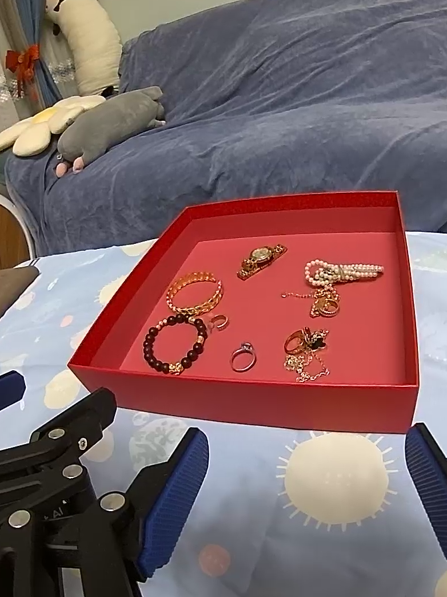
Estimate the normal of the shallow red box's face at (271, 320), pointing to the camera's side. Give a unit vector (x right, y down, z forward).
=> [-0.29, -0.75, -0.60]
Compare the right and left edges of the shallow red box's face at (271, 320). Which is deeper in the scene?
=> left
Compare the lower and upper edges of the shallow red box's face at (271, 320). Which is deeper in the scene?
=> upper
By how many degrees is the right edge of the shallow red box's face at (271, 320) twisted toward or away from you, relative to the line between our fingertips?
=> toward by 8°
